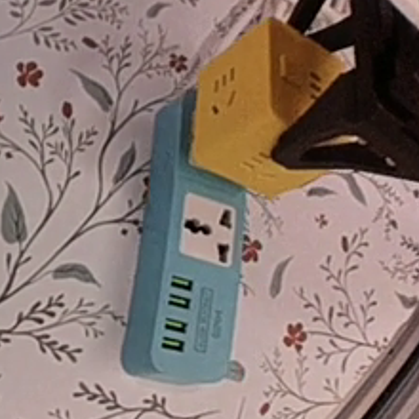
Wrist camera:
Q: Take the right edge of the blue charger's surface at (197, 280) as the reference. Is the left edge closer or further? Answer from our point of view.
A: closer
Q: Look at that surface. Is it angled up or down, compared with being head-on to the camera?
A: up
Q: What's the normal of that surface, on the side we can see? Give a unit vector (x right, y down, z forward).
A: (0.60, -0.21, -0.77)
